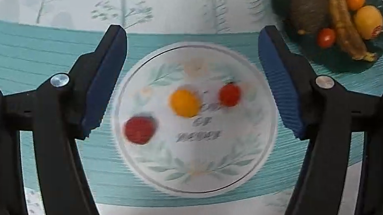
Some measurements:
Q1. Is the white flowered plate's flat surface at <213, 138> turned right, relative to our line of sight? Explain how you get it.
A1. Normal (right, down, forward): [0.12, -0.11, -0.99]
Result: yes

